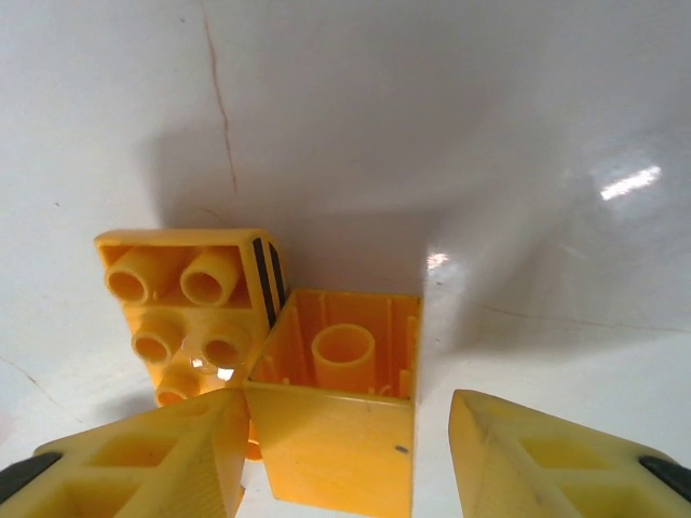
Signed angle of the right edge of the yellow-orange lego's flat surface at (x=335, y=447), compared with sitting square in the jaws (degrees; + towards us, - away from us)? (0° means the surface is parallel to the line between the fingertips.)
12
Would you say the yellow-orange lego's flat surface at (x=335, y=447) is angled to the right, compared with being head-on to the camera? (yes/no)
no
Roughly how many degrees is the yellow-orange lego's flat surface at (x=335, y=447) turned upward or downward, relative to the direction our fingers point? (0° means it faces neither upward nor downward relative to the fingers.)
downward by 4 degrees
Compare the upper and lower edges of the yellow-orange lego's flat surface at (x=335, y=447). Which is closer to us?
the upper edge
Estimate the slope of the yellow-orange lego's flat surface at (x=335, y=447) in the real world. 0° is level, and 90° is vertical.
1 degree
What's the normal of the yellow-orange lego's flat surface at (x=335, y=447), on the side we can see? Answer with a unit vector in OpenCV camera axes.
(-0.22, 0.50, -0.84)
